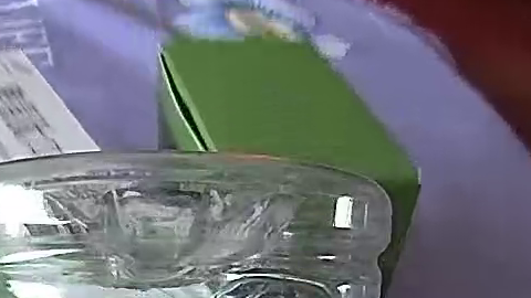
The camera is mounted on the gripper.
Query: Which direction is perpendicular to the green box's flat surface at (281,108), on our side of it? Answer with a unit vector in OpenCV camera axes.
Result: (0.11, -0.83, -0.55)
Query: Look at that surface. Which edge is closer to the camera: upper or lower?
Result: Lower
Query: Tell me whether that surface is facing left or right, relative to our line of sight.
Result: Right
